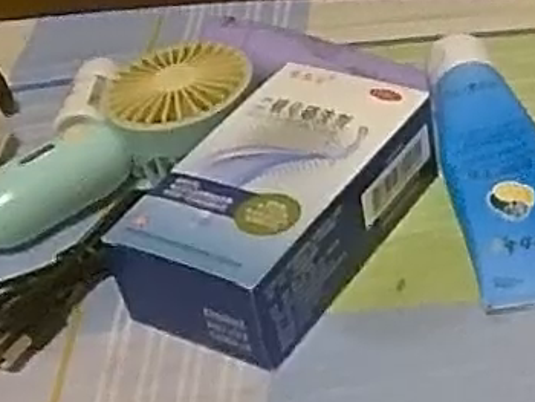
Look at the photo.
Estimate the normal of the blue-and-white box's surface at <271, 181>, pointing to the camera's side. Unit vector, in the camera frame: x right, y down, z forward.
(-0.16, -0.77, -0.61)
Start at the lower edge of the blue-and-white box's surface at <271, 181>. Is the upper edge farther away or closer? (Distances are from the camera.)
Farther away.
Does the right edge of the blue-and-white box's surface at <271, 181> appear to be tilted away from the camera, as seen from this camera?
No.
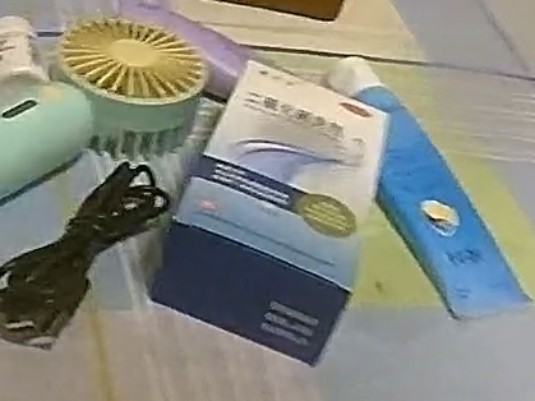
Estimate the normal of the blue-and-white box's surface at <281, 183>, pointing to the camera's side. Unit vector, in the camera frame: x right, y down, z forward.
(0.30, -0.74, -0.60)
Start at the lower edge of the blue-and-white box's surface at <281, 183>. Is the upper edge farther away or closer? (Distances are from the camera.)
Farther away.
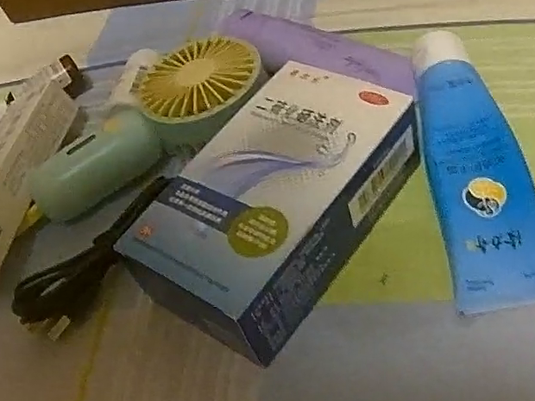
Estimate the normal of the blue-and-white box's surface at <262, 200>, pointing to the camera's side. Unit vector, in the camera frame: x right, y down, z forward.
(-0.22, -0.63, -0.74)
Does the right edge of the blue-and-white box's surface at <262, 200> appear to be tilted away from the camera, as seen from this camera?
No.
